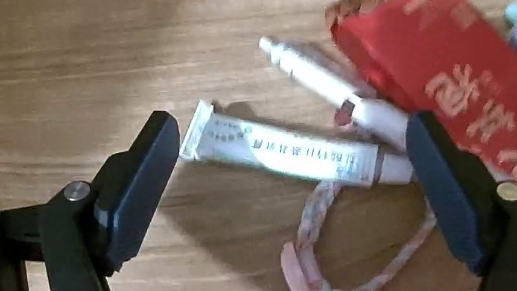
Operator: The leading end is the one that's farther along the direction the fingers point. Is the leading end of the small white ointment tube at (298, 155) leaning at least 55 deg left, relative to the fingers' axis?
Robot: Yes.
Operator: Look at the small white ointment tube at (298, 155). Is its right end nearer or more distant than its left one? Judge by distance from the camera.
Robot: Nearer.
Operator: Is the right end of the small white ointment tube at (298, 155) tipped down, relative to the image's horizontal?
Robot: Yes.
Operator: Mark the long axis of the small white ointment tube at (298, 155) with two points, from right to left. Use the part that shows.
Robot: (412, 173) and (185, 128)
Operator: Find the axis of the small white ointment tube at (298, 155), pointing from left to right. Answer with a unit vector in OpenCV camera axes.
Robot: x=0.94, y=0.21, z=-0.27
